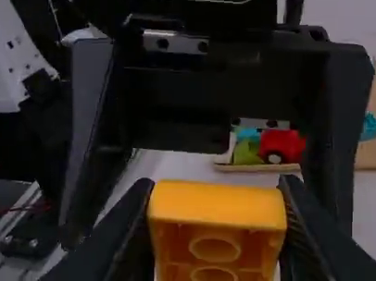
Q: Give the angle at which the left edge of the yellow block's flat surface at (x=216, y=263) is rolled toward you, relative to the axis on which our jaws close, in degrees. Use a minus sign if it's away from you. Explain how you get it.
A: Normal (right, down, forward): [-0.10, 0.66, -0.74]
Line between the fingertips: [1.00, 0.00, -0.09]
Result: -2
